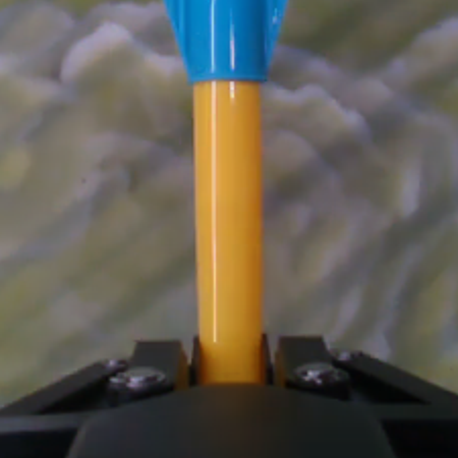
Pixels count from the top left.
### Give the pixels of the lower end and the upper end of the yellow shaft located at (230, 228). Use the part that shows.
(232, 383) and (228, 81)

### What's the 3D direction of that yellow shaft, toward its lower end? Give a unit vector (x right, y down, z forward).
x=0.02, y=1.00, z=0.03

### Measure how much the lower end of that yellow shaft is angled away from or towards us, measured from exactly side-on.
2° away.

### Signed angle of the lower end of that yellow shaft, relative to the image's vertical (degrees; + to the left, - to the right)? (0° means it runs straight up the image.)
-1

